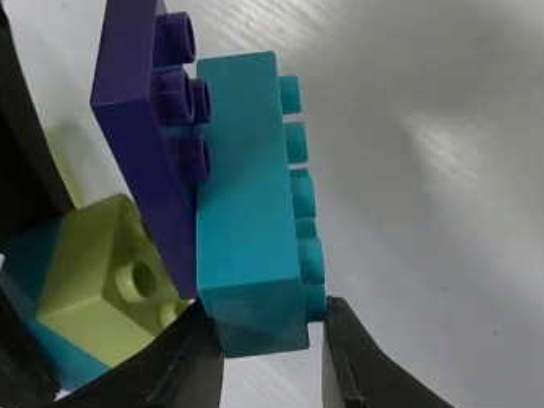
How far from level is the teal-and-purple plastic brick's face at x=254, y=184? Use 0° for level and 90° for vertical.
43°.
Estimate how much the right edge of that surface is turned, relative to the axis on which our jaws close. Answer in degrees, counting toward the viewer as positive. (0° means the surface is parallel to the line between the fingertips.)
1
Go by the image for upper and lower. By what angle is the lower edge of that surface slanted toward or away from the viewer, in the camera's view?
40° toward.
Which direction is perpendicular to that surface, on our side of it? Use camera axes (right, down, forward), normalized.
(-0.06, -0.61, -0.79)
